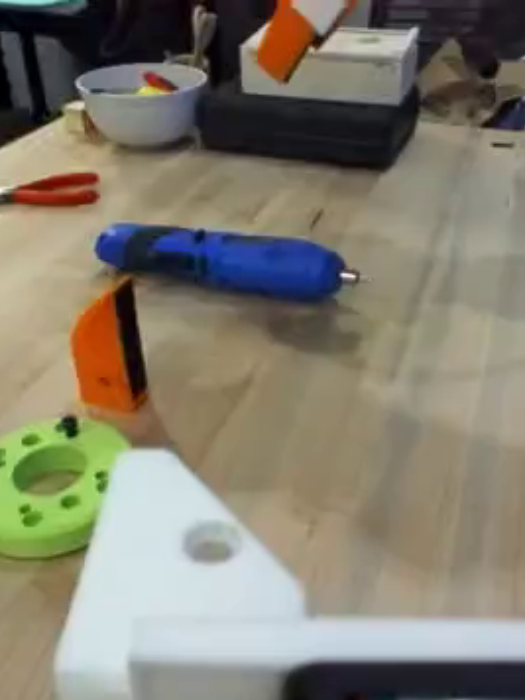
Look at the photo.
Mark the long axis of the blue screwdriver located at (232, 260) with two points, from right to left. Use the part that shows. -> (362, 279) and (96, 241)
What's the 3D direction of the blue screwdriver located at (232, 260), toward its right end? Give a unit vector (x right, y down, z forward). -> x=0.92, y=0.17, z=-0.37
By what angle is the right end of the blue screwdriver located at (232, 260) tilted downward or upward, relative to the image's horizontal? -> 8° downward
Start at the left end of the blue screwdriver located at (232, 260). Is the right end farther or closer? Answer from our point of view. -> closer
